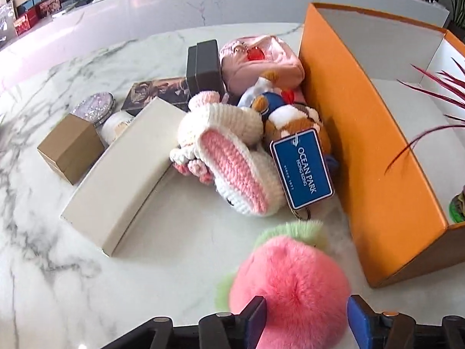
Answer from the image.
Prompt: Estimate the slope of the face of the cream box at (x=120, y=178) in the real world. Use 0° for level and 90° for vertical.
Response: 16°

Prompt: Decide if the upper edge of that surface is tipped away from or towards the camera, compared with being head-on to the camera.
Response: away

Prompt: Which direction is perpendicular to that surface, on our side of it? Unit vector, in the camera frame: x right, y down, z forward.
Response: x=0.14, y=-0.45, z=-0.88

